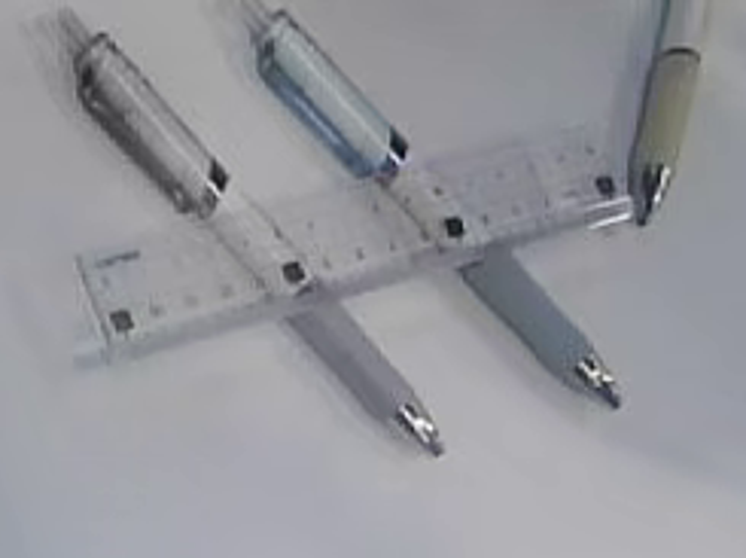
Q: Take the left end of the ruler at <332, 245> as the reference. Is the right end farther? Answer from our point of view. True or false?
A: true
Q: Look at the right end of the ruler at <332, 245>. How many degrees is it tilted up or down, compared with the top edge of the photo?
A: up by 16 deg
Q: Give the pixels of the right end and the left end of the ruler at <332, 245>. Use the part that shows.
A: <626, 162> and <73, 319>
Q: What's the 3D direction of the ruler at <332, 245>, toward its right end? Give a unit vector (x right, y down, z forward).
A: x=0.78, y=-0.20, z=0.60
